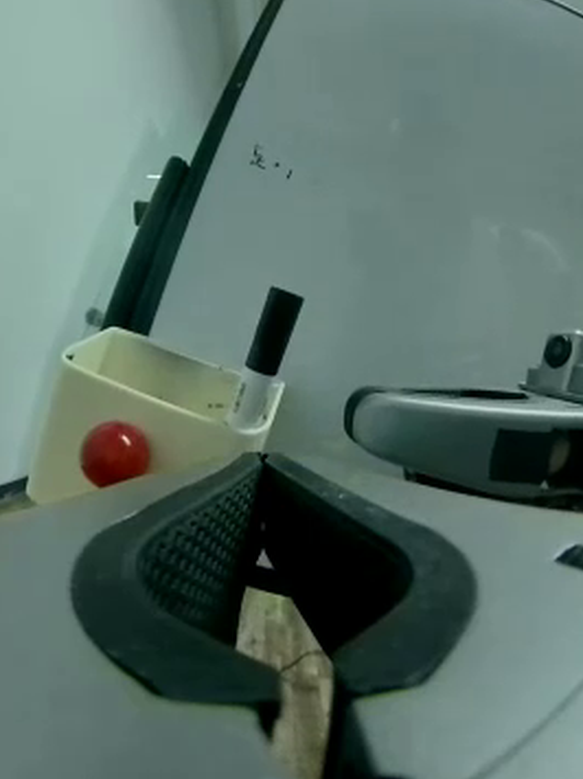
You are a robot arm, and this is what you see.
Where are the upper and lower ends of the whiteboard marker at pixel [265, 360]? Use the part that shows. [288, 291] and [240, 430]
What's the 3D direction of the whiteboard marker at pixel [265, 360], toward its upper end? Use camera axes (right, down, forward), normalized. (0.33, -0.93, -0.18)
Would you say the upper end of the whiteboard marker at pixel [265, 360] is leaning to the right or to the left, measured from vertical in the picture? Right.
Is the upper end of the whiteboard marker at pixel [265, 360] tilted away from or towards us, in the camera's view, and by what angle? 7 deg towards.
